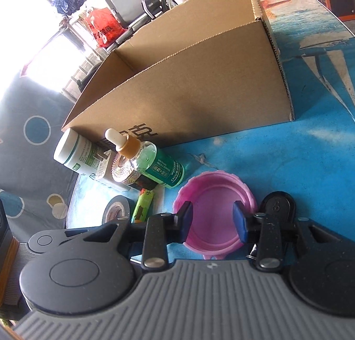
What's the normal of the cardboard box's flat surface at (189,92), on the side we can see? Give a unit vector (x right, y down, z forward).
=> [-0.15, 0.91, -0.38]
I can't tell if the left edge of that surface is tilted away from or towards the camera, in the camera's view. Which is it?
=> away
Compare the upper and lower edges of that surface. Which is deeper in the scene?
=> lower
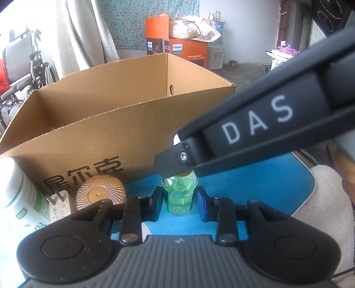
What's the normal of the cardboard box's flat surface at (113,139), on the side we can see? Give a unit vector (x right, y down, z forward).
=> [0.45, 0.62, -0.65]
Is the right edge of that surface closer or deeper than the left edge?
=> deeper
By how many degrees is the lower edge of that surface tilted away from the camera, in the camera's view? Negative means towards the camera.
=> 37
